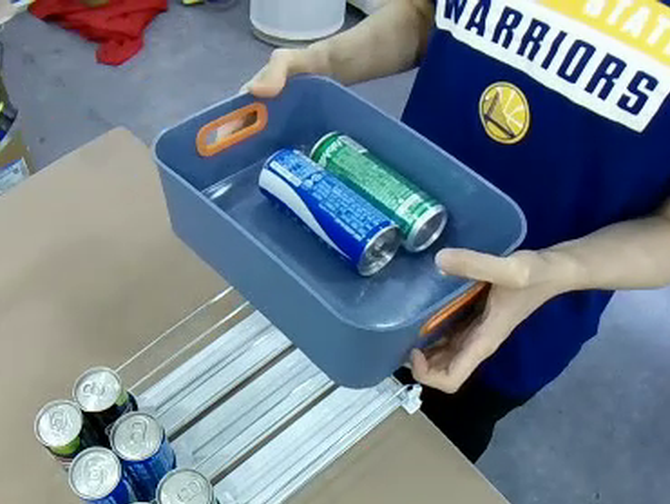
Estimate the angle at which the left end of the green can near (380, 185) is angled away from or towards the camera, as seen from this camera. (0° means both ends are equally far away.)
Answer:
26 deg away.
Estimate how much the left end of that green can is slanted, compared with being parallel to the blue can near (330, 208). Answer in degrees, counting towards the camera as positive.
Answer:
0
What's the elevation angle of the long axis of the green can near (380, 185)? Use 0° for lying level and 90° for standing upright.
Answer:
0 deg.
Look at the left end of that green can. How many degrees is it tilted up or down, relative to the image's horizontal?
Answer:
37 deg up.
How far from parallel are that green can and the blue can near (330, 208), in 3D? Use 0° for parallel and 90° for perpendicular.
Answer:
0 deg.
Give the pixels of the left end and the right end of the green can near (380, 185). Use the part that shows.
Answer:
(319, 140) and (440, 233)
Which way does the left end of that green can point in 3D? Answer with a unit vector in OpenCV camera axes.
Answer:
x=-0.69, y=-0.59, z=0.42
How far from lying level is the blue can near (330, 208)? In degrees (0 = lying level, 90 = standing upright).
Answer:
1 deg.
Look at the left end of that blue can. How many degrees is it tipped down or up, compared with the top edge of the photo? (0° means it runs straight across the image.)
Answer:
38 deg up.
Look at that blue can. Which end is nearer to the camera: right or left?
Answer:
Right.
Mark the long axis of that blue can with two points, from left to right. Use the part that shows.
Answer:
(267, 159) and (391, 258)
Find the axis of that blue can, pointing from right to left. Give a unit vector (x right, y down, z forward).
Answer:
x=-0.69, y=-0.59, z=0.43
